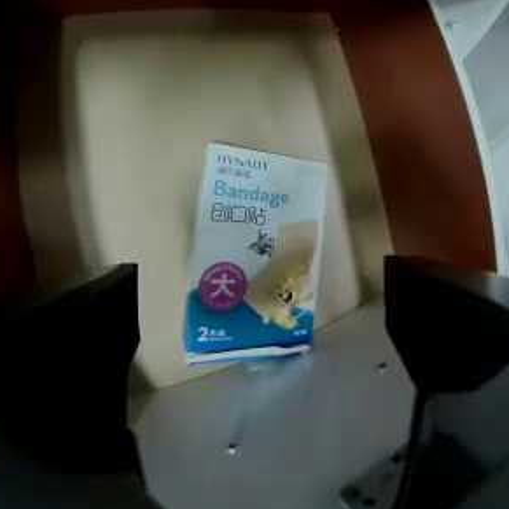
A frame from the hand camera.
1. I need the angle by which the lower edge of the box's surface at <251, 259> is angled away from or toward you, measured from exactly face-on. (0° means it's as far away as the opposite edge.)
14° away.
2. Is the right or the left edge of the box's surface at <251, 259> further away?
Right.
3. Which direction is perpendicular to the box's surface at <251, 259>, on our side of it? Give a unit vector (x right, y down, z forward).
x=0.33, y=0.21, z=-0.92
